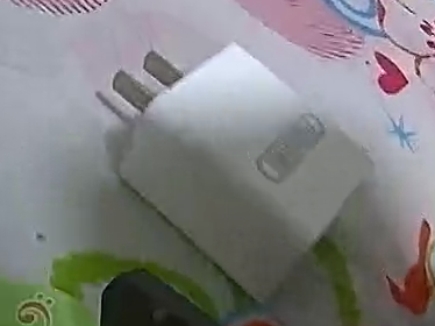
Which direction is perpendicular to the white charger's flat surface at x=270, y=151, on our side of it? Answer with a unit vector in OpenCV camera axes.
x=0.36, y=-0.62, z=-0.70
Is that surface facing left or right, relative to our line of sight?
Right.
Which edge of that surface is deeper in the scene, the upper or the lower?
The upper edge.
